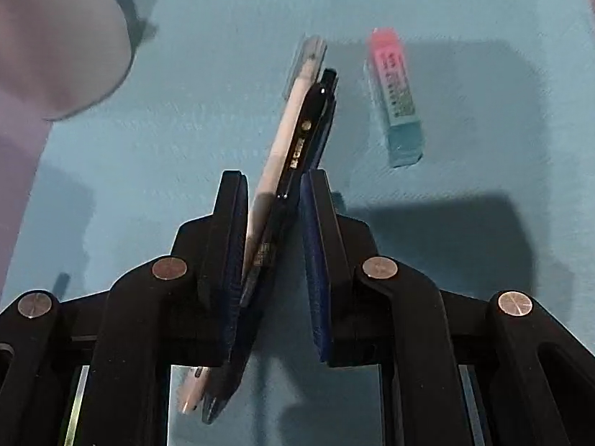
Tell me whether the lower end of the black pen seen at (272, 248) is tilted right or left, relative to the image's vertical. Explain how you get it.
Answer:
Ends: lower (210, 424); upper (327, 68)
Result: Left.
